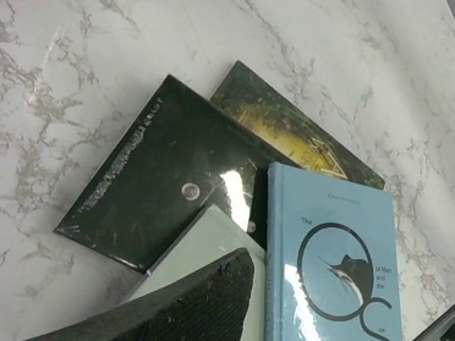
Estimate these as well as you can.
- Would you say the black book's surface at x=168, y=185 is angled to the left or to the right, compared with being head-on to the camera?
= To the right.
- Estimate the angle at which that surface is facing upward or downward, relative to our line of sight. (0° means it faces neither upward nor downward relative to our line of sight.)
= Upward by 10°.
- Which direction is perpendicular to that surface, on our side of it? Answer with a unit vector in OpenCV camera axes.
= [0.36, -0.20, -0.91]
